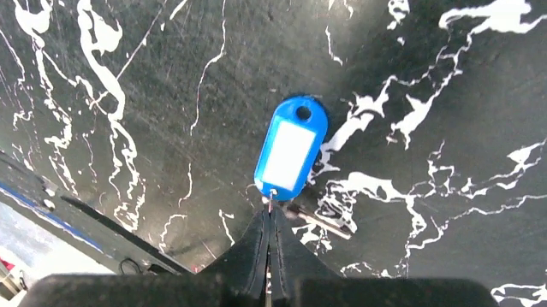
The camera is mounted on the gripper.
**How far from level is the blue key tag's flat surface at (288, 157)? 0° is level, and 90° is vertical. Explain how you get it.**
Normal (right, down, forward): (-0.12, 0.48, -0.87)
Up: (-0.40, 0.62, -0.67)
Result: 21°

